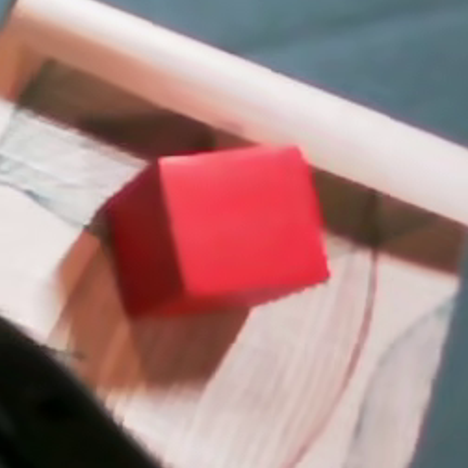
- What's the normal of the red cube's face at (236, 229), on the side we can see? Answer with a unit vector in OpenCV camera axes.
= (0.42, -0.17, -0.89)
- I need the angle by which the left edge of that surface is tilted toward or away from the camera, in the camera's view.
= 26° toward.
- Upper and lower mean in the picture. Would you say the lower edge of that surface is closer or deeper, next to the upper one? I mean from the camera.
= Closer.
